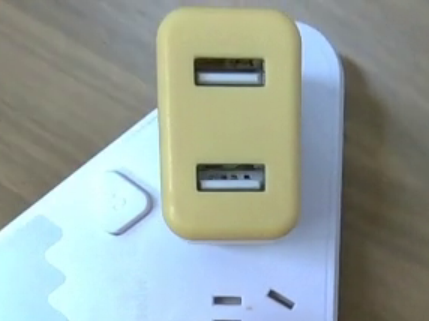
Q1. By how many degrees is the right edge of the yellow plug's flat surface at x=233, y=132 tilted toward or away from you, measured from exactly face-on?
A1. toward by 4°

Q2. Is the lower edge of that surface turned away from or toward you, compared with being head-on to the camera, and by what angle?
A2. toward by 7°

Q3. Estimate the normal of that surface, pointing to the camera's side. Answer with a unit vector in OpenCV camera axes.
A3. x=-0.11, y=-0.08, z=-0.99

